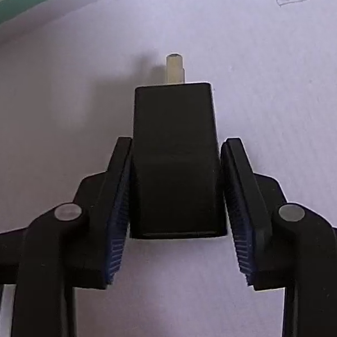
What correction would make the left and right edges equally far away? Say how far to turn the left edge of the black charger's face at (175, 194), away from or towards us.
turn it towards us by 4°
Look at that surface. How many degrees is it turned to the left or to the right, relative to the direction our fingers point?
to the left by 6°
